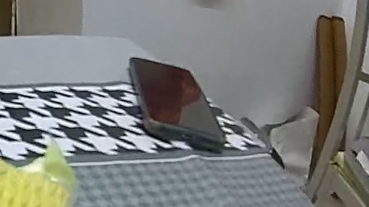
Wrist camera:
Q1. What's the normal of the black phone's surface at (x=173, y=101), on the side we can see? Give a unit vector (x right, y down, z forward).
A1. [0.27, -0.89, -0.37]

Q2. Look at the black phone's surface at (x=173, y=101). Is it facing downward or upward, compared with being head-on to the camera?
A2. upward

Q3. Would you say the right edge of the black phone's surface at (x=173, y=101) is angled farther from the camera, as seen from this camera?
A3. yep

